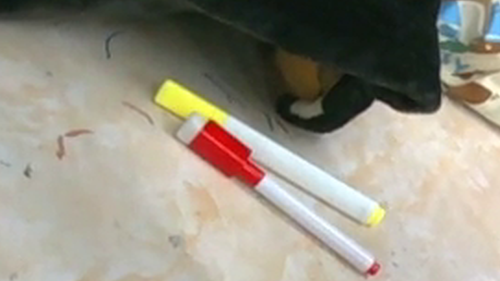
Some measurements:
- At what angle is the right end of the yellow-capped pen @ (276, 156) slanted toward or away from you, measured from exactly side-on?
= away by 16°
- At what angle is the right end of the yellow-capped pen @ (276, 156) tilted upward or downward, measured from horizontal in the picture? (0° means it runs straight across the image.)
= down by 33°
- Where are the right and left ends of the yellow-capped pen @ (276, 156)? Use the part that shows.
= (380, 222) and (162, 83)
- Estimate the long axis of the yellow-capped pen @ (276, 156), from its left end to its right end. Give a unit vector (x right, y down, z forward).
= x=0.82, y=0.52, z=0.24
